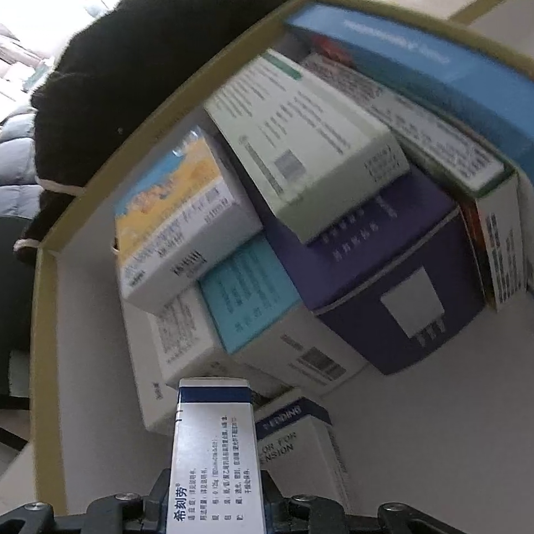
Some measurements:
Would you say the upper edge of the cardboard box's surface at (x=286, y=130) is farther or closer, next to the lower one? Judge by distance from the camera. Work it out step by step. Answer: Normal (right, down, forward): [-0.57, -0.44, -0.70]
Result: Farther.
